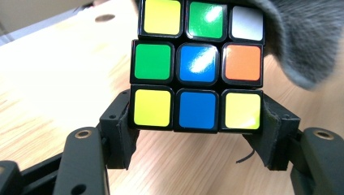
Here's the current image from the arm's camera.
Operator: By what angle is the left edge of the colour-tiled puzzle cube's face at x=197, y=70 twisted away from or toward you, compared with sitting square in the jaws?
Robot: 1 deg toward.
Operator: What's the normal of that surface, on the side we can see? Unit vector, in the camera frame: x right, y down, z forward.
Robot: x=0.01, y=0.01, z=-1.00
